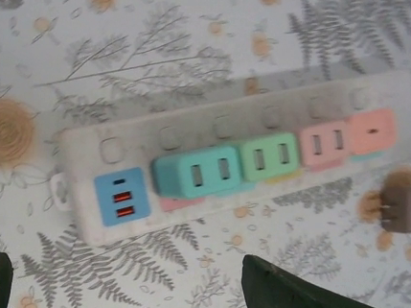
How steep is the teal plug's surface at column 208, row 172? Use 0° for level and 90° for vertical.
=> 1°
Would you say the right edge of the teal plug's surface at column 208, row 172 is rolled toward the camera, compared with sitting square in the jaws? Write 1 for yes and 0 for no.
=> 0
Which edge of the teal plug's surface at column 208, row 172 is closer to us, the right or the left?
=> the left edge
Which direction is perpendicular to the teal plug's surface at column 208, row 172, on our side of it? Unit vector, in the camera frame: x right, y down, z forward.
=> x=0.46, y=-0.06, z=-0.88
